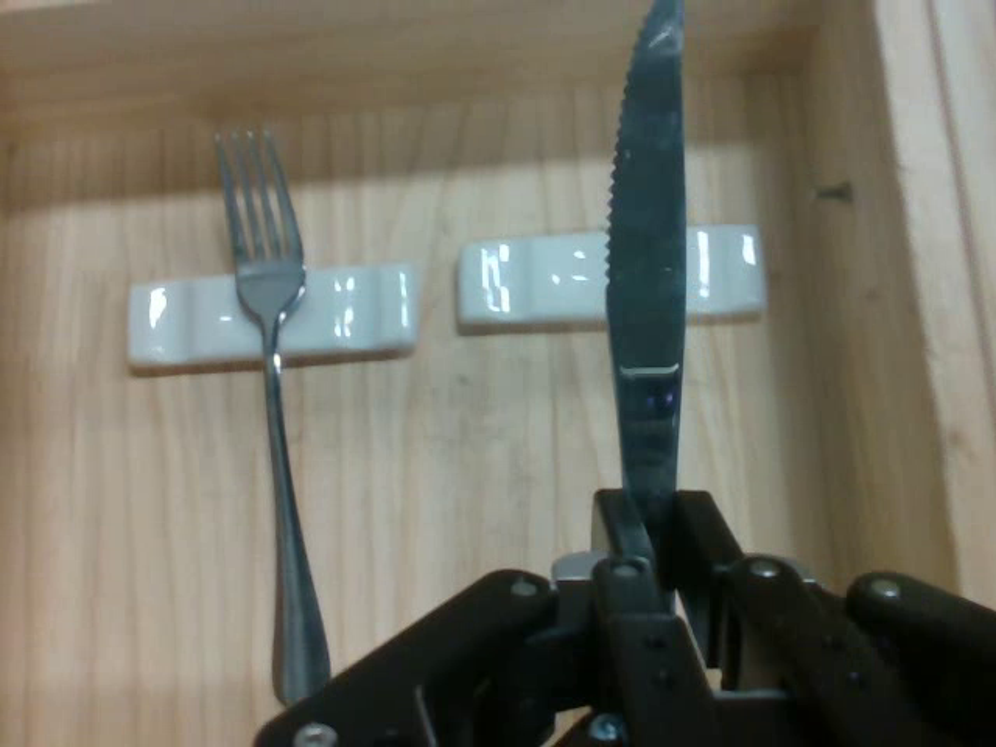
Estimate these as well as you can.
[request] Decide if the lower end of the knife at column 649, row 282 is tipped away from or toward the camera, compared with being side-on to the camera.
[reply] Away
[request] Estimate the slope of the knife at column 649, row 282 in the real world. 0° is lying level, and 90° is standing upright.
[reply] 25 degrees
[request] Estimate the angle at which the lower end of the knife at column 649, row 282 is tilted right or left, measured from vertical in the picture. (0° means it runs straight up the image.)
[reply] Left by 1 degree
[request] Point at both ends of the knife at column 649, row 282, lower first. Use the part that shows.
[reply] column 648, row 546 and column 653, row 0
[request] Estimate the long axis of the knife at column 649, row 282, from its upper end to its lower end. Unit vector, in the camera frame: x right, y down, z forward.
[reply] (0.03, 0.97, 0.24)
